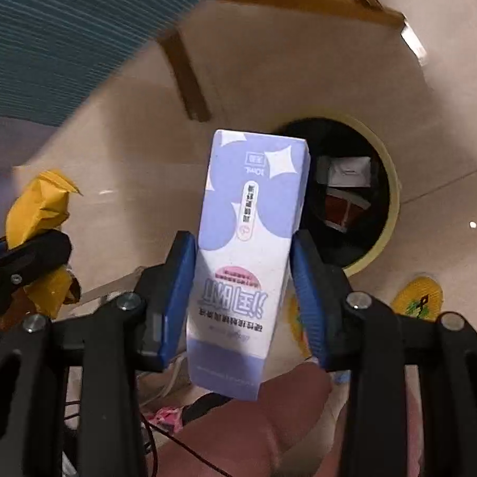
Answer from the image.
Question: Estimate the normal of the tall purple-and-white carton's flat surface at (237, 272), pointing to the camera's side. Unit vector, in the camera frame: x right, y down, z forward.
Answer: x=-0.31, y=0.12, z=-0.94

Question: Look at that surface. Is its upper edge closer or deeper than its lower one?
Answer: Closer

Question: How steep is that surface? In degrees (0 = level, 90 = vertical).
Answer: 14 degrees

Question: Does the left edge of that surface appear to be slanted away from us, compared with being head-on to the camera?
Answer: Yes

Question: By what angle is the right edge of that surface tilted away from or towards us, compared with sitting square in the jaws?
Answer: Towards us by 17 degrees

